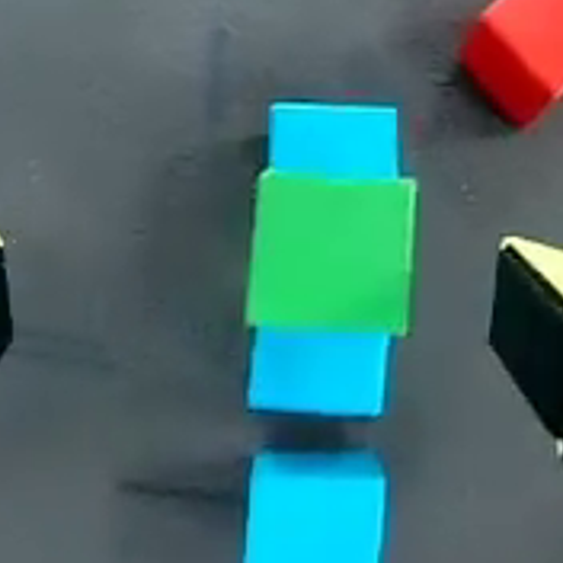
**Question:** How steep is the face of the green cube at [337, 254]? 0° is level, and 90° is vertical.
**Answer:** 1 degree

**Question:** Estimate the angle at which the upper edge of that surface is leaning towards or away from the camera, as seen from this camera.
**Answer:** away by 5 degrees

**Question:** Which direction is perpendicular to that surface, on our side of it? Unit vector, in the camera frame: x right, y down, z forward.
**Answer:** (0.01, -0.04, -1.00)

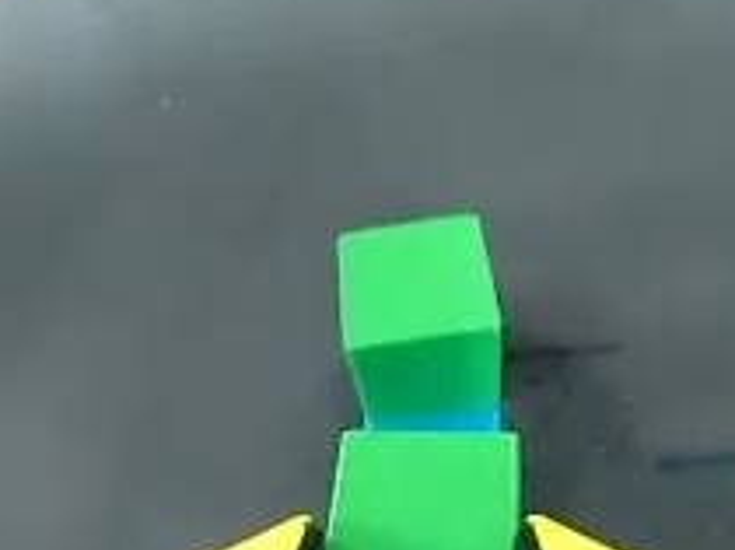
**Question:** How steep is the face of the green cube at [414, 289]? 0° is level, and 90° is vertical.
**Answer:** 2 degrees

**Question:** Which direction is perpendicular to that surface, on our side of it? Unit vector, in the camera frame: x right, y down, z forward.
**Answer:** (-0.16, -0.62, -0.77)

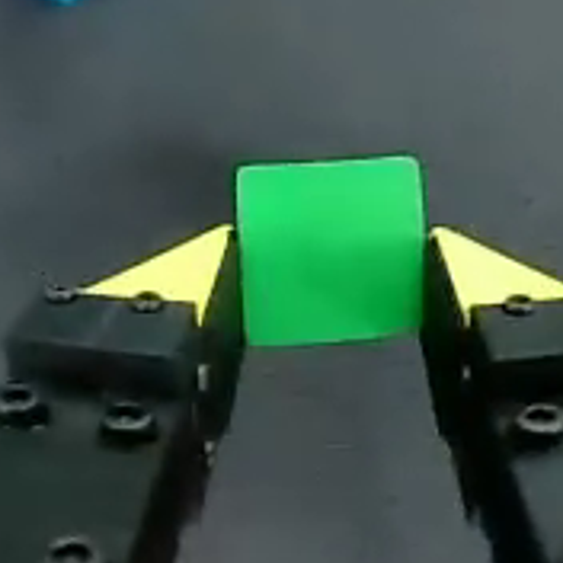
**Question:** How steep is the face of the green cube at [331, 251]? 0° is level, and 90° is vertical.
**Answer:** 2 degrees

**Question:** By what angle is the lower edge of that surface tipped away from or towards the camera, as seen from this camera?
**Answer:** away by 3 degrees

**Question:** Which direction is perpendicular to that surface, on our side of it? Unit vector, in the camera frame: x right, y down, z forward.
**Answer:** (-0.06, 0.10, -0.99)

